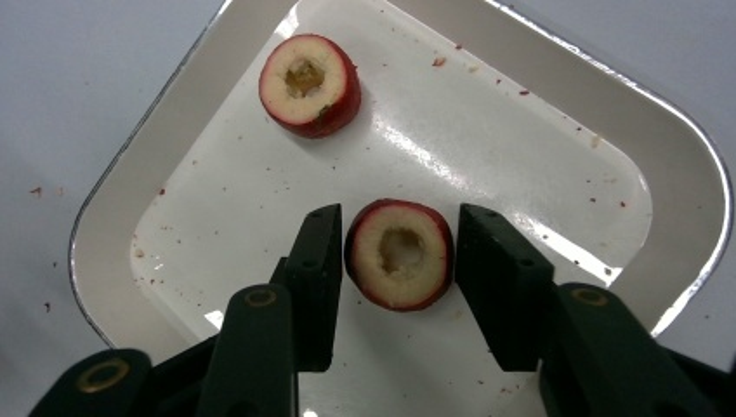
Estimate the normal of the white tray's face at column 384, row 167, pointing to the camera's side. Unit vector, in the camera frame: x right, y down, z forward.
(-0.22, -0.08, -0.97)
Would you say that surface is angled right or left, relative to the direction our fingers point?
Left.
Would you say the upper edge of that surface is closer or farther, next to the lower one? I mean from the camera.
Farther.
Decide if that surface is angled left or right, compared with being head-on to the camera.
Left.
